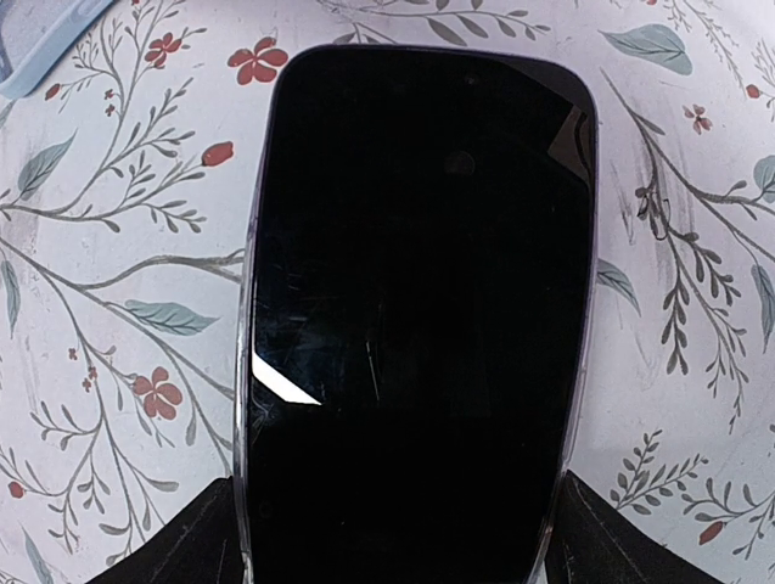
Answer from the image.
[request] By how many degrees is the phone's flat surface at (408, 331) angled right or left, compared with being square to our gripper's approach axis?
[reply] 0 degrees
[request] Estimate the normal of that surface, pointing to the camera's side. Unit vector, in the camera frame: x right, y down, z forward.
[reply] [-0.01, 0.03, -1.00]
